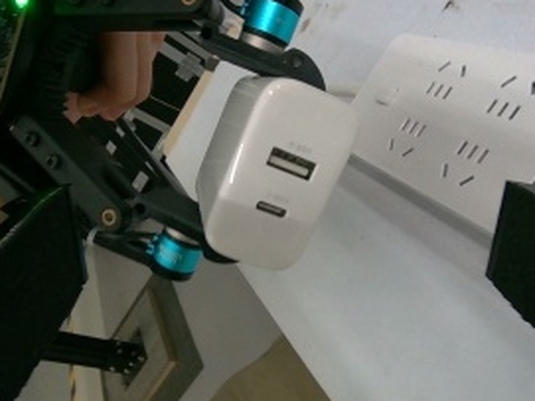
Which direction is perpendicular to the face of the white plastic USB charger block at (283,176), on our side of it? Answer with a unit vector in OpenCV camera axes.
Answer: x=0.08, y=0.27, z=-0.96
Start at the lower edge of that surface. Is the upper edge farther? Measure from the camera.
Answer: no
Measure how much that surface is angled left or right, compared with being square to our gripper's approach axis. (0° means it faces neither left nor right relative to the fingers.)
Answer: right by 1°
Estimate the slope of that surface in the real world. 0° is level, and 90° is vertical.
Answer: 65°
